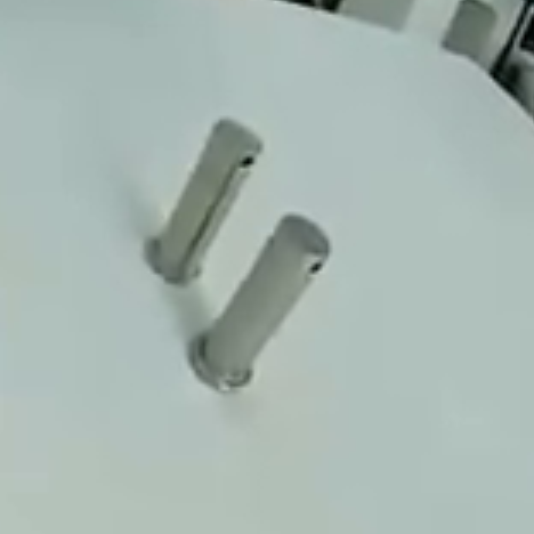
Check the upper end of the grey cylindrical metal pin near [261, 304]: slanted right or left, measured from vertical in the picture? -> right
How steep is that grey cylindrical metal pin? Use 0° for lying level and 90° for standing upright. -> 89 deg
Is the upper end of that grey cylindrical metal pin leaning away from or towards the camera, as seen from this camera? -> towards the camera
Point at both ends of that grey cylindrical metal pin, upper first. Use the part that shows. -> [312, 223] and [207, 382]
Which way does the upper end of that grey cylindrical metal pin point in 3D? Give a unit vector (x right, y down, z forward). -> [0.49, -0.72, -0.49]
